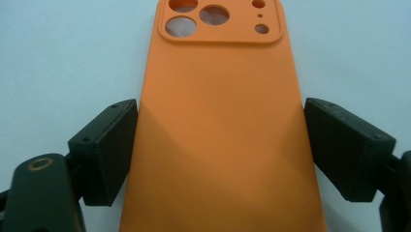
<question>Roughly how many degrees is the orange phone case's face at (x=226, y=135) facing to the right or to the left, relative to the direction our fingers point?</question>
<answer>0°</answer>
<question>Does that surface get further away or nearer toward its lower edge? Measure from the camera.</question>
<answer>nearer</answer>
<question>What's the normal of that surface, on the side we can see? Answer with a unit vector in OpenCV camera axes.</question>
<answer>(0.01, -0.41, -0.91)</answer>
